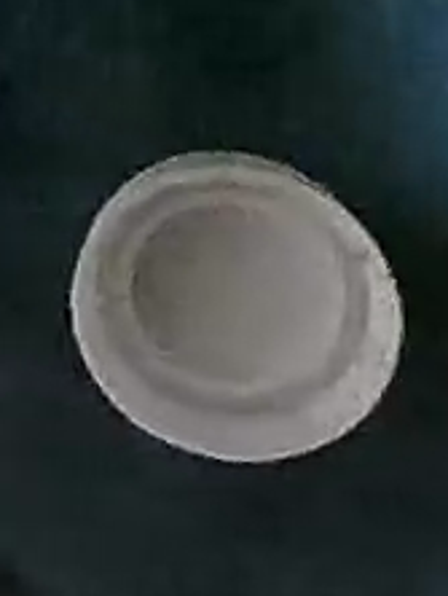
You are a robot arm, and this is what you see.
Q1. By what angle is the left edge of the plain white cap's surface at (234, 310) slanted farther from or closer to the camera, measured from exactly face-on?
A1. 0 deg.

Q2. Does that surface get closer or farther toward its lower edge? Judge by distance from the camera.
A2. Farther.

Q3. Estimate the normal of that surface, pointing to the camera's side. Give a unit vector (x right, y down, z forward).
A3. (-0.01, 0.18, -0.98)

